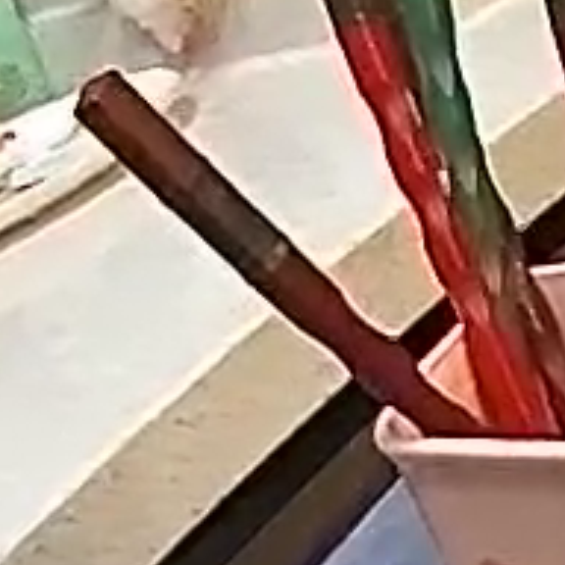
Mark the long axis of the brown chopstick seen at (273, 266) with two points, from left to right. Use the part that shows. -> (85, 82) and (469, 447)
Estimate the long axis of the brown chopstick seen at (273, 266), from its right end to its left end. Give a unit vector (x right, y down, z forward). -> x=-0.69, y=-0.61, z=-0.39
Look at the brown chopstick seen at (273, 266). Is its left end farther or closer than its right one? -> Closer.
